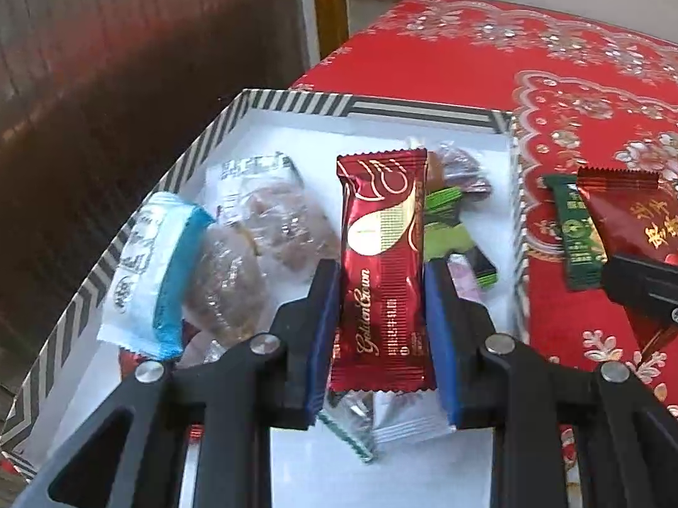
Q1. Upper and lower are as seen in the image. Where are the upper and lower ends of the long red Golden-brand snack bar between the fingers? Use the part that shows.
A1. (385, 148) and (378, 392)

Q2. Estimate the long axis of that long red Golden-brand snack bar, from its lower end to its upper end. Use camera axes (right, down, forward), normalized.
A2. [0.07, -0.96, 0.26]

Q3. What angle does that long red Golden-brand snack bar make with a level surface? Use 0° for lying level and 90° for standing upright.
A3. 22 degrees.

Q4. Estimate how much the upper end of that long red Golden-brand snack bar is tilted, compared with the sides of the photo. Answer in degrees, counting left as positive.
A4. -2

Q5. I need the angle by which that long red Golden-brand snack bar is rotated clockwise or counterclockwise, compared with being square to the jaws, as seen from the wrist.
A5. Clockwise by 2 degrees.

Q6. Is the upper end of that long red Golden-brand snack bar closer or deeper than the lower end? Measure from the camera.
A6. Deeper.

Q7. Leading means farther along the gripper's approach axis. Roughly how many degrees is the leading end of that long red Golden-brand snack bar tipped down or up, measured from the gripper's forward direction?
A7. Up by 47 degrees.

